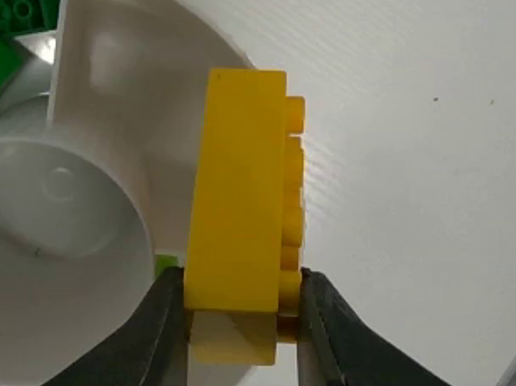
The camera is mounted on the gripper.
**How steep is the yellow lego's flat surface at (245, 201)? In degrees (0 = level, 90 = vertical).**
42°

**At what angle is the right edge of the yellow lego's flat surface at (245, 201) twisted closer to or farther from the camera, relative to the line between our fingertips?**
farther by 1°

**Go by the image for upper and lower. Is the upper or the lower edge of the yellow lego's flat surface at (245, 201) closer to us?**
lower

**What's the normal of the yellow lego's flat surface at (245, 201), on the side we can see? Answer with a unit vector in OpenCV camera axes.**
(0.03, -0.46, -0.89)

